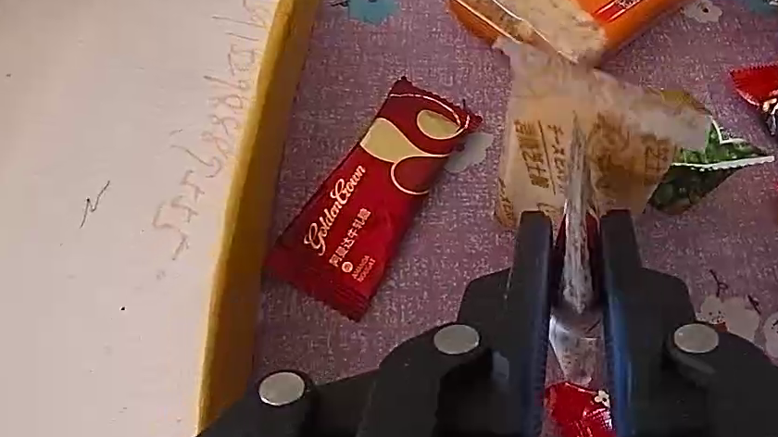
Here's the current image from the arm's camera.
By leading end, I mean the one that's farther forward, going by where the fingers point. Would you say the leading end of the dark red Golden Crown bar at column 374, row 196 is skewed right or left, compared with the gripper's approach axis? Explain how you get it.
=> Ends: upper column 442, row 89; lower column 310, row 303
Axis, lower to upper (right, down, forward): x=0.50, y=-0.83, z=0.26
Fingers: x=0.28, y=-0.48, z=0.83
Result: Right
